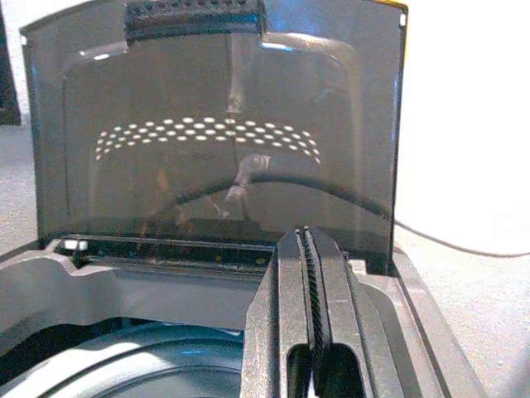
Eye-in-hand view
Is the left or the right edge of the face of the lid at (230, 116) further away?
left

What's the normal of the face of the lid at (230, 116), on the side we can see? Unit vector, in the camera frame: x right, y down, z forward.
[-0.20, 0.27, -0.94]

